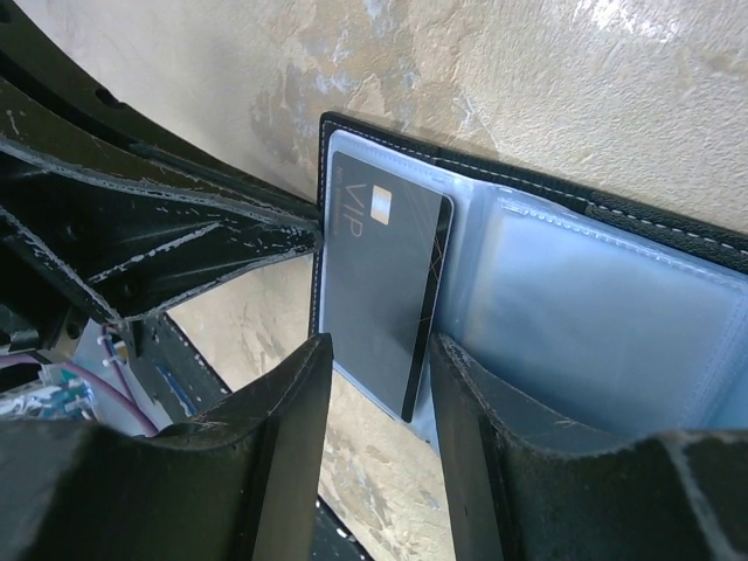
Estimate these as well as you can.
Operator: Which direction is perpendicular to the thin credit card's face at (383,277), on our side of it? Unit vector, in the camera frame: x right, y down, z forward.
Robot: x=-0.71, y=0.26, z=-0.66
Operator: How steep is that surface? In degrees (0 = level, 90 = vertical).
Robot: 1 degree
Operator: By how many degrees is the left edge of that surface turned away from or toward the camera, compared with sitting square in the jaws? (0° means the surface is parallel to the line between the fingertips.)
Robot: away by 44 degrees
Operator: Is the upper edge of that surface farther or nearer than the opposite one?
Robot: nearer
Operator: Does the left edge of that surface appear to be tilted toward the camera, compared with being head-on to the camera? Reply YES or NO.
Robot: NO
